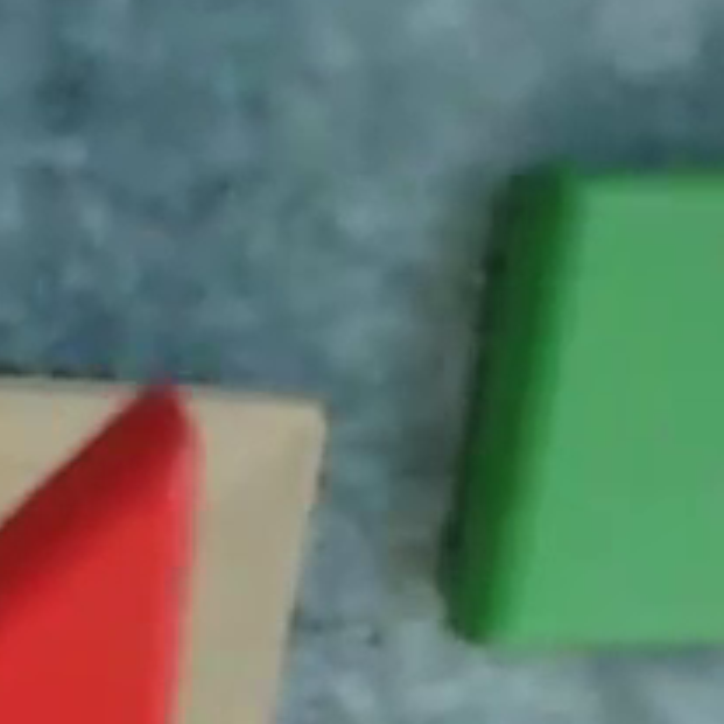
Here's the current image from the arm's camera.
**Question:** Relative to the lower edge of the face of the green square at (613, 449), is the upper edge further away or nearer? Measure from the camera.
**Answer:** nearer

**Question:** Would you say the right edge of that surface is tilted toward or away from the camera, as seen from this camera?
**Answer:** away

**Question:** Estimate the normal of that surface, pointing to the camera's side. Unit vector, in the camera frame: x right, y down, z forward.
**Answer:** x=0.41, y=0.15, z=-0.90

